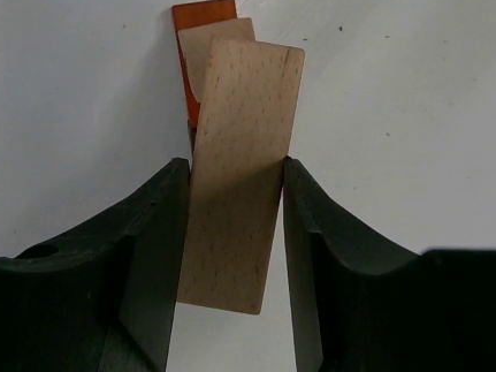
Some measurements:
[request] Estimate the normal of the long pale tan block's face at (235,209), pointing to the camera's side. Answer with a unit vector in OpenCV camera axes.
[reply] (0.00, 0.28, -0.96)
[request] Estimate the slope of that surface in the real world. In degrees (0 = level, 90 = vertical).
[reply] 12 deg
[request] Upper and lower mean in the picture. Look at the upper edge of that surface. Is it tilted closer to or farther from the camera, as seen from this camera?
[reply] Closer
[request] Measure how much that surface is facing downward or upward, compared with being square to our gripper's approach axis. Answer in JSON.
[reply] {"direction": "up", "degrees": 43}
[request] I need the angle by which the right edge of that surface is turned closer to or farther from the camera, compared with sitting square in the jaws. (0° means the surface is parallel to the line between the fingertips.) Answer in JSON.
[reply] {"direction": "farther", "degrees": 1}
